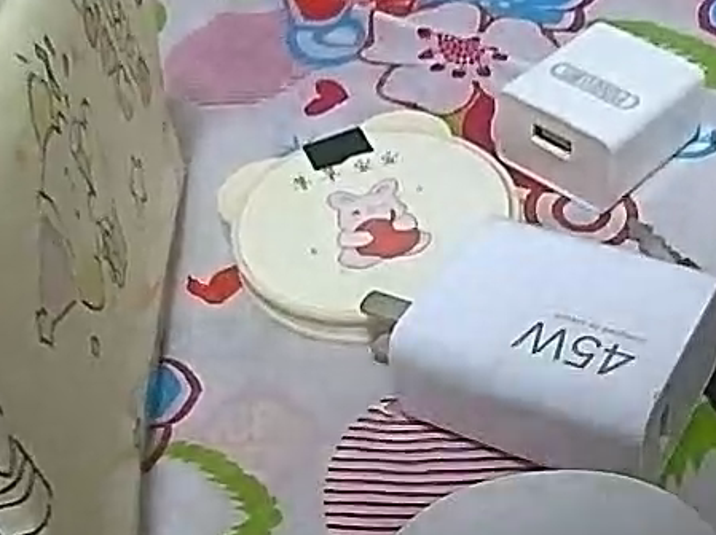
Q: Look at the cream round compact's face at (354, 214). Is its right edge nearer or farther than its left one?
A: nearer
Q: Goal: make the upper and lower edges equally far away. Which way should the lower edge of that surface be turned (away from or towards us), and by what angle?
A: turn it 50 deg away from us
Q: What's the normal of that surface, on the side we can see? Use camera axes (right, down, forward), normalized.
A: [-0.14, -0.72, -0.68]
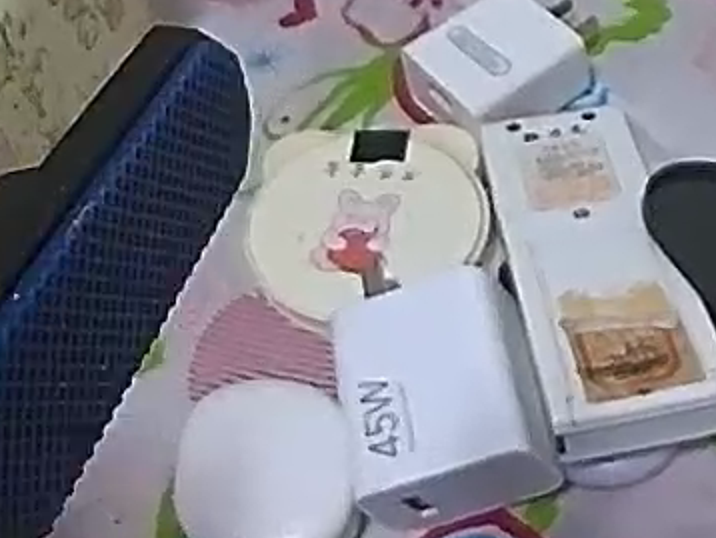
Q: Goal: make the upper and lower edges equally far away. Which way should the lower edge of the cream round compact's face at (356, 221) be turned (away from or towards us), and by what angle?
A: turn it 40 deg away from us
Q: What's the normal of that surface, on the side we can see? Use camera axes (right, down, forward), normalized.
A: [-0.21, -0.59, -0.78]
